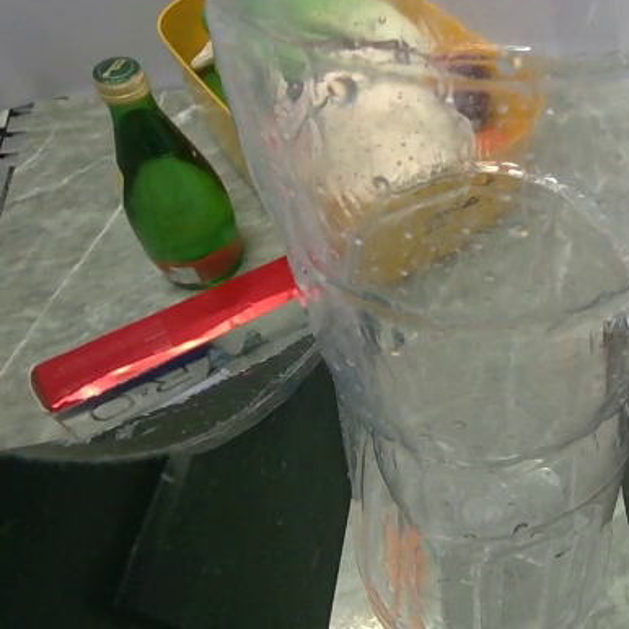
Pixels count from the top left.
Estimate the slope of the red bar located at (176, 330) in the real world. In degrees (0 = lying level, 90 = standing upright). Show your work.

Ends: right (293, 275); left (37, 396)
Axis, left to right (right, down, forward): [0.88, -0.45, 0.17]
Up: [-0.14, -0.54, -0.83]
Result: 1 degree

